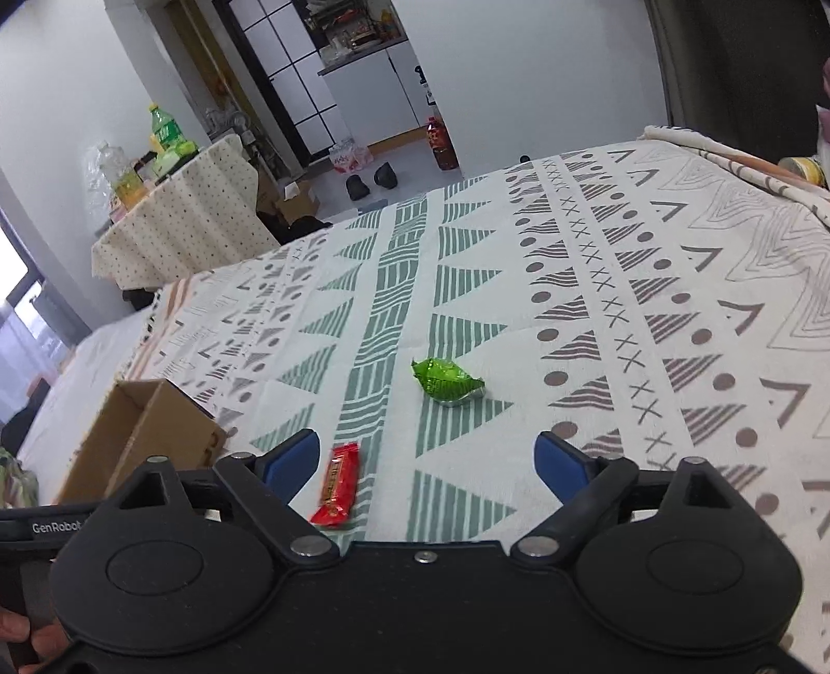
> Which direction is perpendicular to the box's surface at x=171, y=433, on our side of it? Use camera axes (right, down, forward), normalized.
x=0.87, y=-0.17, z=-0.46
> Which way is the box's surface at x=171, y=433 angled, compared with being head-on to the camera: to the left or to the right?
right
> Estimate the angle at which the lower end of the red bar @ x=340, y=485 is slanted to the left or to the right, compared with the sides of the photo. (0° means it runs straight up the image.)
left by 10°
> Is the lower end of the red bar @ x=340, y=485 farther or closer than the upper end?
closer
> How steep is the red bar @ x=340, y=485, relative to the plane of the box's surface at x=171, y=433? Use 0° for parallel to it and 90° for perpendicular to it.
7°
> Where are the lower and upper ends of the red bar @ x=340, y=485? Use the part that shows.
x=332, y=529 and x=348, y=440
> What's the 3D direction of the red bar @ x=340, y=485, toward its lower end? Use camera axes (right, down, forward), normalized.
x=-0.08, y=0.71, z=-0.70
